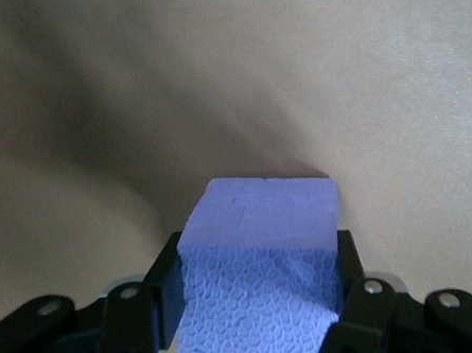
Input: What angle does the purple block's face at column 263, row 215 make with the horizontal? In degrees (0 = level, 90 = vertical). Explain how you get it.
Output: Normal (right, down, forward): (-0.02, -0.92, -0.40)
Up: (-0.16, 0.34, -0.93)
Result: 87 degrees
